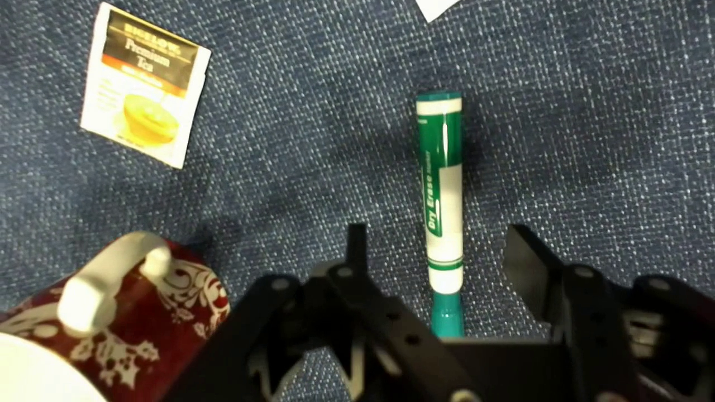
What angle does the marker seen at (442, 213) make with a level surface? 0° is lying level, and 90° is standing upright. 3 degrees.
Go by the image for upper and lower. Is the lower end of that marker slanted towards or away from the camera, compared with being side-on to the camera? Away.
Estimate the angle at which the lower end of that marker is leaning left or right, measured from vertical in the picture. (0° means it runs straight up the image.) Right by 3 degrees.
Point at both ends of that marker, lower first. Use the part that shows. (448, 337) and (437, 92)
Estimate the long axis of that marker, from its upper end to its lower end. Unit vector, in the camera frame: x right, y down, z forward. [0.12, 0.92, 0.36]
